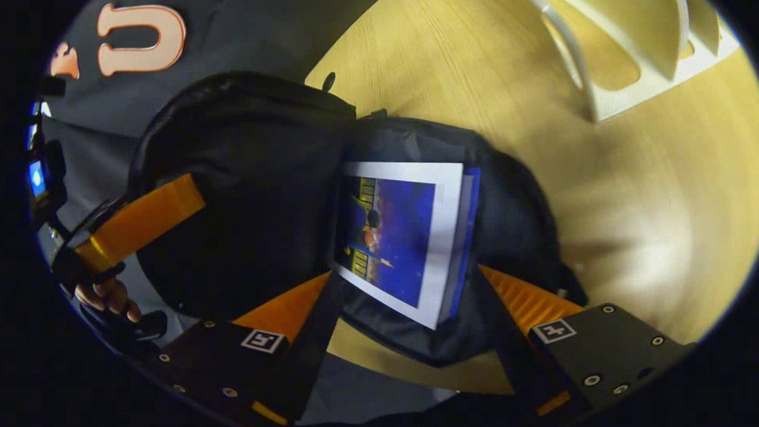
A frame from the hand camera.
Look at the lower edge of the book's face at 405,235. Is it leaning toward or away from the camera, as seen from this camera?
Away
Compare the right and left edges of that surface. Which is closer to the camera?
Right
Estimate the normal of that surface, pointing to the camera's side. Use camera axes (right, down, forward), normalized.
[-0.75, 0.09, -0.66]
